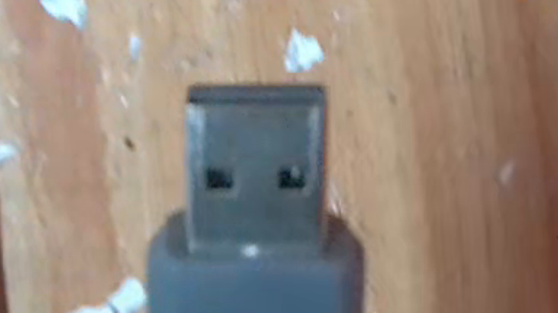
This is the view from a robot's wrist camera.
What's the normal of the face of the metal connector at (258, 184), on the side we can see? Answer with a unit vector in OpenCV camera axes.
[0.07, 0.34, -0.94]
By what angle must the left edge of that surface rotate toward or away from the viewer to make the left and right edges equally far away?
turn it away from the viewer by 3°
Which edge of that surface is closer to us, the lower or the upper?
the upper edge
